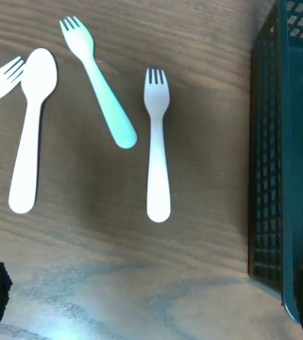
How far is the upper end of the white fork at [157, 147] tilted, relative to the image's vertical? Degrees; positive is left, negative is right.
2
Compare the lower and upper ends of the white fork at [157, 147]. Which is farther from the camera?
Upper.
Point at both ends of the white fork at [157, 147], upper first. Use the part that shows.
[155, 69] and [160, 222]
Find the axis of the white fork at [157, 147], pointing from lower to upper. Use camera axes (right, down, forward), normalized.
[-0.03, -0.98, 0.21]
